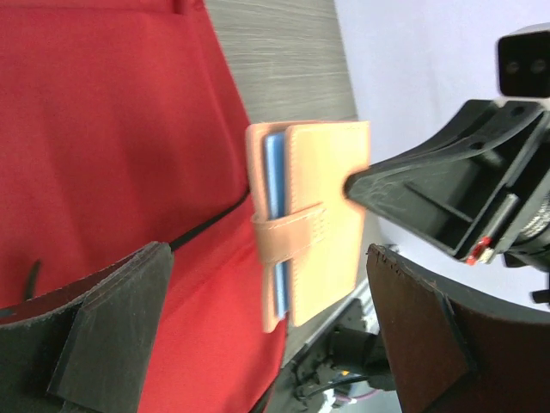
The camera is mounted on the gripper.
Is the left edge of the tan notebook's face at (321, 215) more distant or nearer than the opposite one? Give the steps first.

Normal (right, down, forward): [0.68, 0.17, -0.71]
Result: nearer

